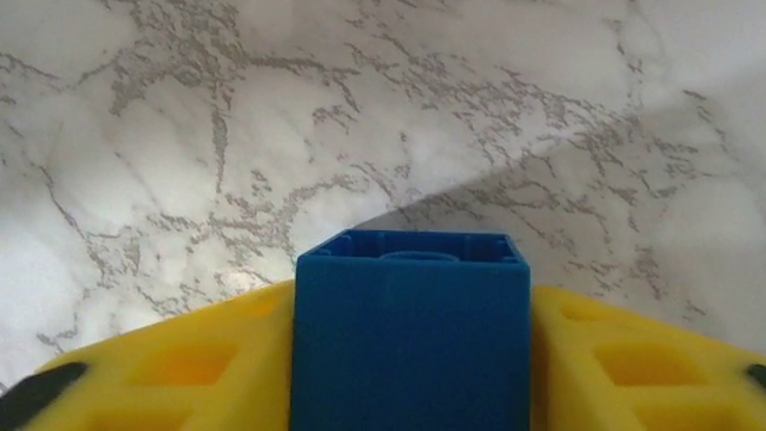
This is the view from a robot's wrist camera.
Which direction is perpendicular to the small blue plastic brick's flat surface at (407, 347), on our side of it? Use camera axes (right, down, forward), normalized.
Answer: x=-0.10, y=0.10, z=-0.99
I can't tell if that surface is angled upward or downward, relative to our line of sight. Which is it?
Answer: down
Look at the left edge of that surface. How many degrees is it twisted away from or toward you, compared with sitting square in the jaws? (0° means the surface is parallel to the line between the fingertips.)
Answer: 2 deg away
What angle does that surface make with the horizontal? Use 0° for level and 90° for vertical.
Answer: 3 deg
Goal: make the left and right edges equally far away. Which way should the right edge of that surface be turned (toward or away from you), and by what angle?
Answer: turn it 3 deg away from me
